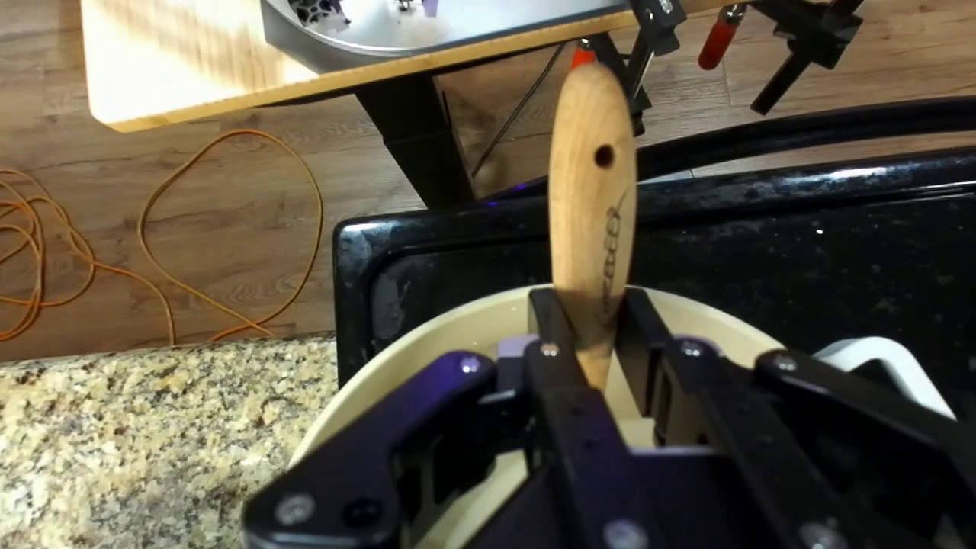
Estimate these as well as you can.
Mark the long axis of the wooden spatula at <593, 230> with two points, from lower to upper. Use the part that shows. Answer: <591, 389> and <596, 62>
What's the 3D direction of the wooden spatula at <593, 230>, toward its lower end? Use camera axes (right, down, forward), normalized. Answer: [0.05, 0.94, 0.33]
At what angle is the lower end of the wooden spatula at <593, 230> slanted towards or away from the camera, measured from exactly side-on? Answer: away from the camera by 16°
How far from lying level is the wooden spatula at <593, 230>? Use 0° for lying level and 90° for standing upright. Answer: 27°
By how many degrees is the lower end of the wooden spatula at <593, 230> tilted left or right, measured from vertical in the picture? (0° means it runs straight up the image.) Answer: left by 1°
